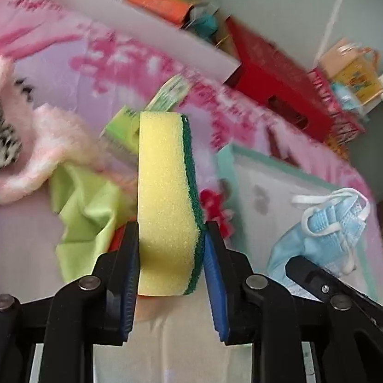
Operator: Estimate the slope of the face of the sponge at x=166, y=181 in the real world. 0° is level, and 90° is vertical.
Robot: 28 degrees
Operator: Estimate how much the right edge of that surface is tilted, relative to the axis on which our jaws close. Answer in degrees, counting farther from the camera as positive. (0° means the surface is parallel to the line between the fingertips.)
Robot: 2
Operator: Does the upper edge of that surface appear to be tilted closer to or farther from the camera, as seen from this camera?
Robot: farther
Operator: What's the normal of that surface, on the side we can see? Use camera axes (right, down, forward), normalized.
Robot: x=0.11, y=-0.48, z=-0.87
